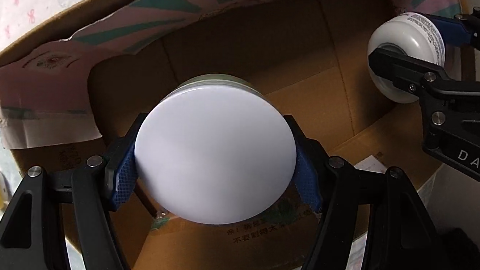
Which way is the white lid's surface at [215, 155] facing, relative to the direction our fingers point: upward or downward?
Up

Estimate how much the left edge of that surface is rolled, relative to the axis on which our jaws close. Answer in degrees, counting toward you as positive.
-1

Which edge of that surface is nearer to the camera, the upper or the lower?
Upper

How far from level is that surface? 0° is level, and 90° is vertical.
3°

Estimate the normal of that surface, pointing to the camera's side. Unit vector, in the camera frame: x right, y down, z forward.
x=0.09, y=0.34, z=-0.94

